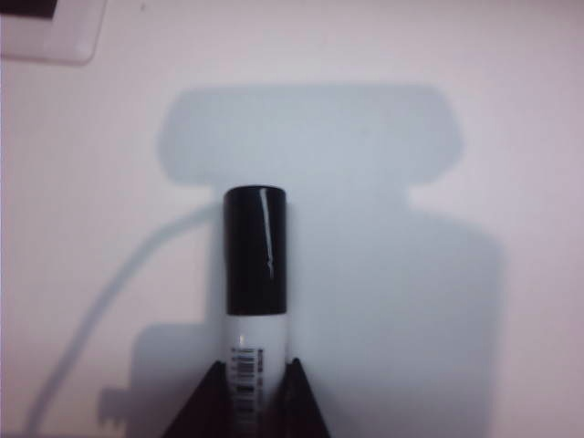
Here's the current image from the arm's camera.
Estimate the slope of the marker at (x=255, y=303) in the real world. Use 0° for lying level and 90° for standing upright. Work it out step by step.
Ends: upper (x=256, y=185); lower (x=254, y=436)
Axis, lower to upper (right, down, forward): x=0.00, y=-0.99, z=0.14
Up: x=-0.09, y=-0.13, z=-0.99
Result: 0°
